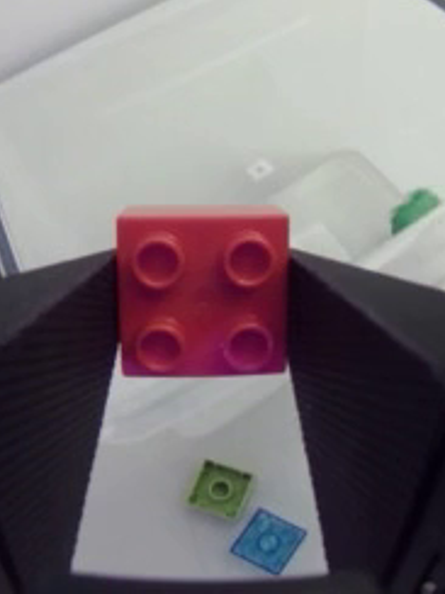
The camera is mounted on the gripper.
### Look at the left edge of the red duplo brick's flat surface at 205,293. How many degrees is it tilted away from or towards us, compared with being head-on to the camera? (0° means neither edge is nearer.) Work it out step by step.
Normal (right, down, forward): (0.08, 0.23, -0.97)
Result: Towards by 3°.

